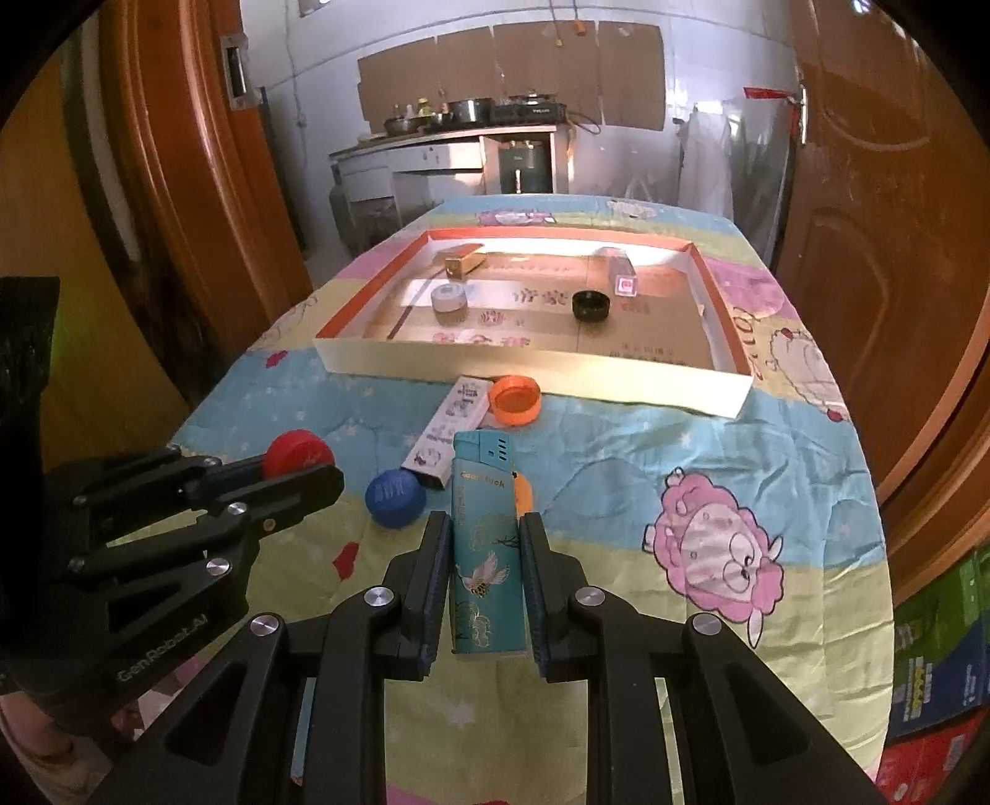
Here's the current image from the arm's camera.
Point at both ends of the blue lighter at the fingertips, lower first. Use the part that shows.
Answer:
column 490, row 652 and column 480, row 430
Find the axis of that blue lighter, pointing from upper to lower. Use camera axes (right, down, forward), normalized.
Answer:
x=0.06, y=0.76, z=-0.65
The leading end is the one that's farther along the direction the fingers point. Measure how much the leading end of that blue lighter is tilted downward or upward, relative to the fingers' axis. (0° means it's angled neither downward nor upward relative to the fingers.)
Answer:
38° up
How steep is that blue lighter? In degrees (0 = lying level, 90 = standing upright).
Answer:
6°
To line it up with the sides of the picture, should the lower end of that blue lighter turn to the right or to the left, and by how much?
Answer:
turn it 3° left
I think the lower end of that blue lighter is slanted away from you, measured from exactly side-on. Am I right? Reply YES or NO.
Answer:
NO
